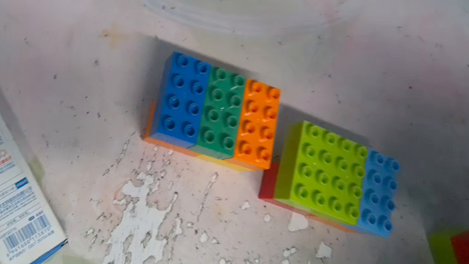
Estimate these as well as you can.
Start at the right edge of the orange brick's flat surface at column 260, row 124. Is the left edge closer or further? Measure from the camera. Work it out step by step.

Normal (right, down, forward): x=0.51, y=-0.15, z=-0.85
Result: closer

